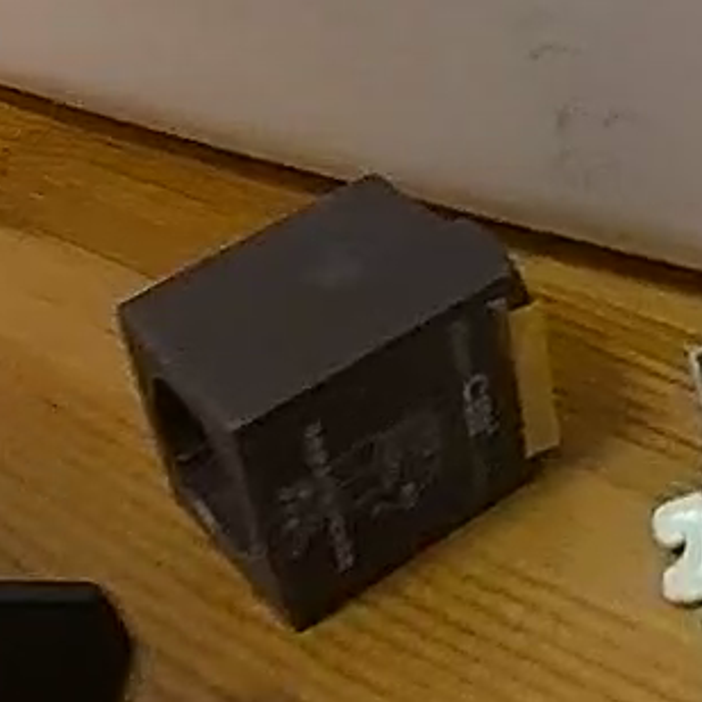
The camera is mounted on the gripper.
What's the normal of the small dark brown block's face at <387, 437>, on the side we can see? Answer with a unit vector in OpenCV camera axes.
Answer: (0.49, 0.40, -0.77)
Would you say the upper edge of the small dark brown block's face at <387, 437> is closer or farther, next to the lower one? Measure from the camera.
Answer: closer
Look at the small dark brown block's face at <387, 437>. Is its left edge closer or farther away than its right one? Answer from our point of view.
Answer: closer
